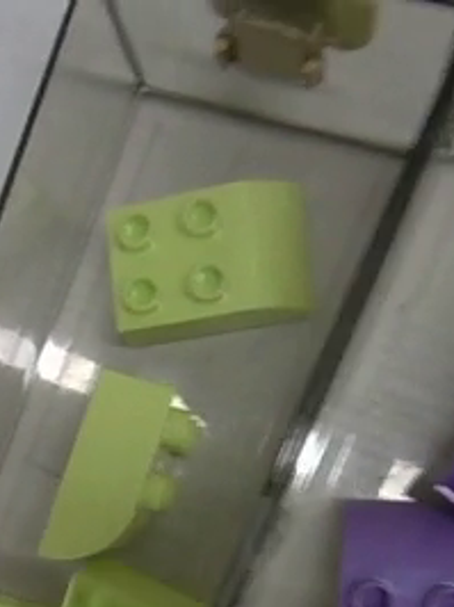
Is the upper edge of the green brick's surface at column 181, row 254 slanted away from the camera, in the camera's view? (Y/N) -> Y
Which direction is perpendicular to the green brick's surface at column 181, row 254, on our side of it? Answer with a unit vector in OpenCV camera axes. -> (-0.07, -0.24, -0.97)
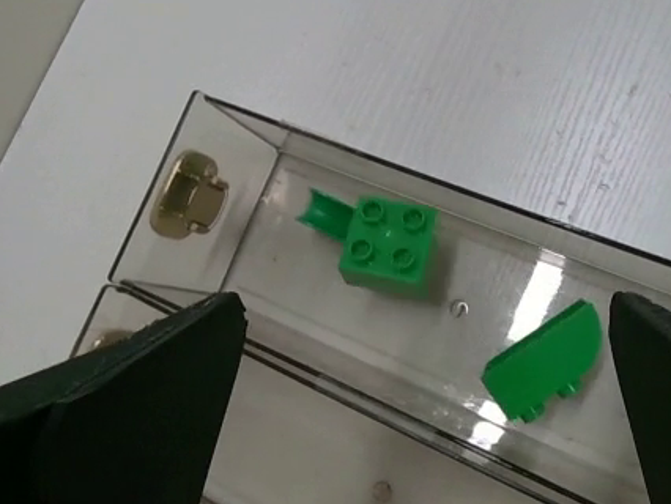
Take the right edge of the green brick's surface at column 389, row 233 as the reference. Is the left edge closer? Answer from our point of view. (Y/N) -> N
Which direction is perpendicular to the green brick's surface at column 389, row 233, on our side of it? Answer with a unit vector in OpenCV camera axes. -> (-0.35, -0.13, -0.93)
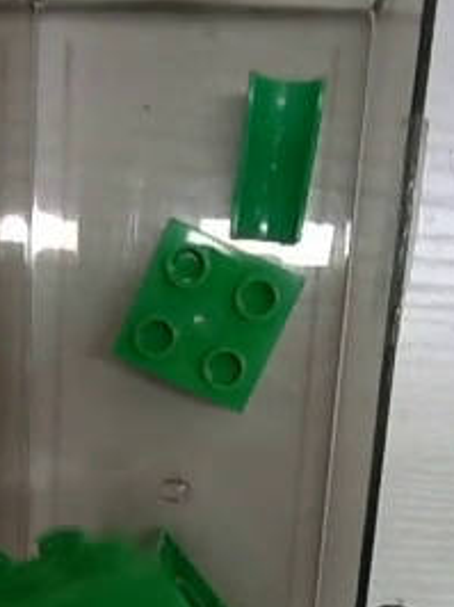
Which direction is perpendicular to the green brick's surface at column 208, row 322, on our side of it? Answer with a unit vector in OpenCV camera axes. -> (0.01, 0.05, -1.00)
